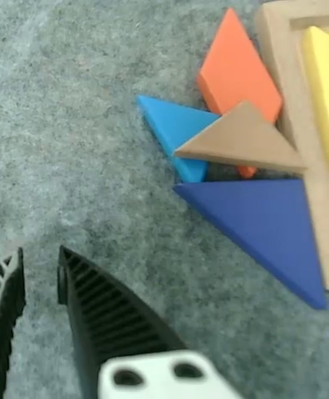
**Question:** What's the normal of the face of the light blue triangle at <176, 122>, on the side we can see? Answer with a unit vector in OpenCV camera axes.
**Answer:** [0.25, -0.29, -0.92]

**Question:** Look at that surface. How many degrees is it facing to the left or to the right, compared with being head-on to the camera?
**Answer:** Right by 18 degrees

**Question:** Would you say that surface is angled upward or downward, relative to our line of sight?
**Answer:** Up

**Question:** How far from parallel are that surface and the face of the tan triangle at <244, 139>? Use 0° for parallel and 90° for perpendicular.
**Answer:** 2 degrees

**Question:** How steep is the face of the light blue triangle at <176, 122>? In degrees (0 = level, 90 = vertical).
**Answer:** 5 degrees

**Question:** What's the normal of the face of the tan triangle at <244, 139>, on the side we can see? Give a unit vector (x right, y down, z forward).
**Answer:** [0.22, -0.28, -0.93]

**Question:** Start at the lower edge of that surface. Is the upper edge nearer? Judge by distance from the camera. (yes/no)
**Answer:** No

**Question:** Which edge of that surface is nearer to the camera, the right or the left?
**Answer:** Left

